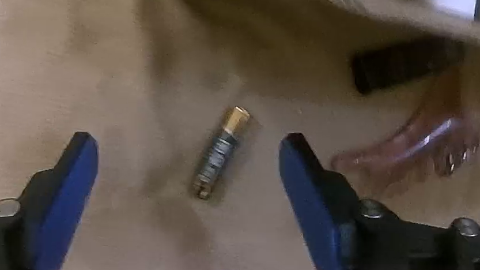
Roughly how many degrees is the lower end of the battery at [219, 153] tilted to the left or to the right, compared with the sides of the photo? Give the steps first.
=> Ends: lower [196, 198]; upper [241, 107]
Result: to the left by 27 deg
